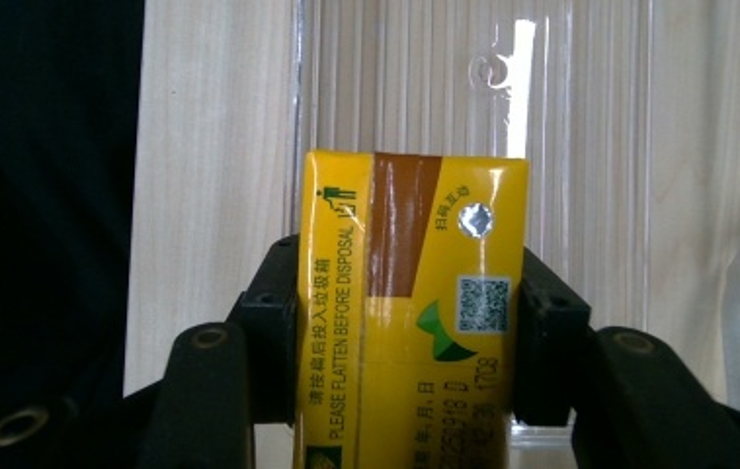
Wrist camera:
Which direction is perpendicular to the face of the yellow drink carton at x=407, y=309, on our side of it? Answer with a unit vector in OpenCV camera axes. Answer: [0.05, 0.02, -1.00]
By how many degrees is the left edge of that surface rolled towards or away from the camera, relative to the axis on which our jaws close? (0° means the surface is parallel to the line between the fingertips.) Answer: 0°
